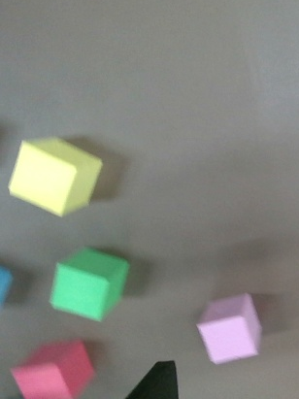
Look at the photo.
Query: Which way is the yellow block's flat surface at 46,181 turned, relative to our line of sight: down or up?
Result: Down
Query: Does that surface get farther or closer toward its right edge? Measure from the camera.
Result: Closer
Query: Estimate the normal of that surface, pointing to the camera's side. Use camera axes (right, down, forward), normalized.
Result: [-0.34, 0.25, -0.91]
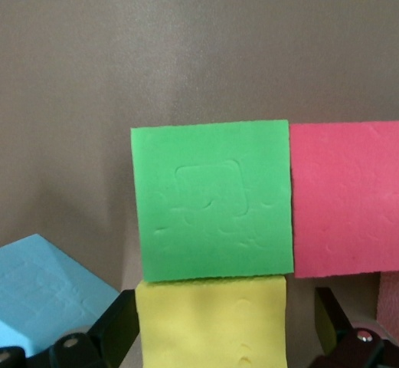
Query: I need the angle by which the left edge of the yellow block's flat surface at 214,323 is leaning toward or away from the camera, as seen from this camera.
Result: 3 degrees away
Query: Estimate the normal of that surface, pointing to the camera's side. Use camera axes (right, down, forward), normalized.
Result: [-0.11, 0.10, -0.99]
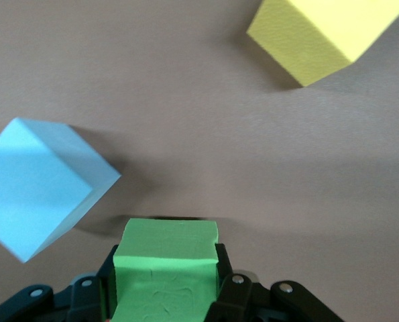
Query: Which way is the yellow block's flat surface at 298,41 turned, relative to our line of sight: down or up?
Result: Down
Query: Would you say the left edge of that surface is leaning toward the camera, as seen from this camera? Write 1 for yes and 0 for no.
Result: 0
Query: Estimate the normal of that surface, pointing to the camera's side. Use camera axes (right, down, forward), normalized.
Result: [-0.67, 0.74, 0.01]
